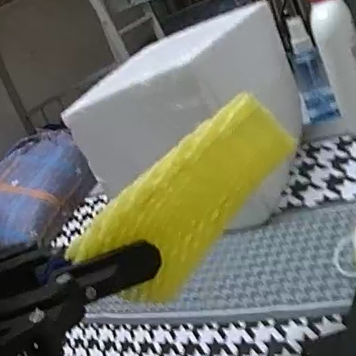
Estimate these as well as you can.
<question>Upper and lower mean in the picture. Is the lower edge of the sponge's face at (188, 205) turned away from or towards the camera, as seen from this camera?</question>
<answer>Away.</answer>
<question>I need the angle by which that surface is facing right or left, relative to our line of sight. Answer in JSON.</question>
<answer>{"direction": "right", "degrees": 12}</answer>
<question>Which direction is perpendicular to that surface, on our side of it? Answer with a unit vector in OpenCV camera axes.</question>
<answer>[0.14, 0.49, -0.86]</answer>
